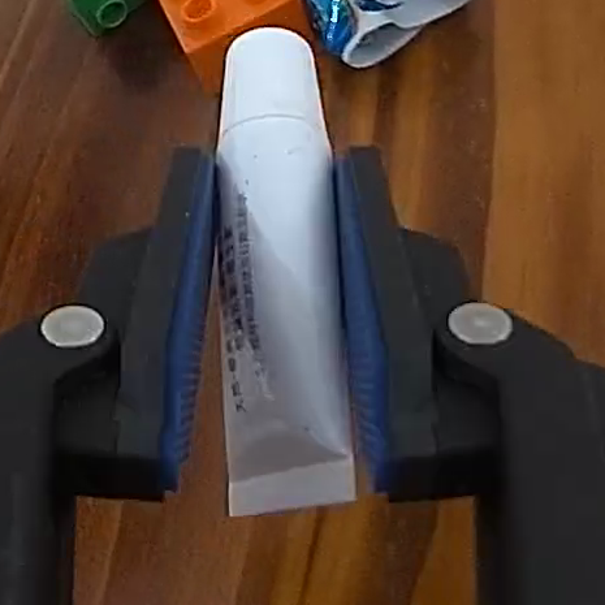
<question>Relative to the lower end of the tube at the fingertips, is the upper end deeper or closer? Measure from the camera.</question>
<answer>deeper</answer>
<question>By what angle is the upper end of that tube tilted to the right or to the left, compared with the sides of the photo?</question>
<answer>4 degrees left</answer>
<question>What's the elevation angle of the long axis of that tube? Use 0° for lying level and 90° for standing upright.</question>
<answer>4 degrees</answer>
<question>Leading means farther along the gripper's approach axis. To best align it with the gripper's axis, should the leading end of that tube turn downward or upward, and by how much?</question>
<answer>turn it 33 degrees down</answer>
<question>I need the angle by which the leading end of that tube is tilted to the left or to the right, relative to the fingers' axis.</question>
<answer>4 degrees left</answer>
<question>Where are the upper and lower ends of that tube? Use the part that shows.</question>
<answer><263, 29> and <294, 513></answer>
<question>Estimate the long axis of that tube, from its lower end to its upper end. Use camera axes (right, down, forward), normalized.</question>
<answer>x=-0.07, y=-0.95, z=0.32</answer>
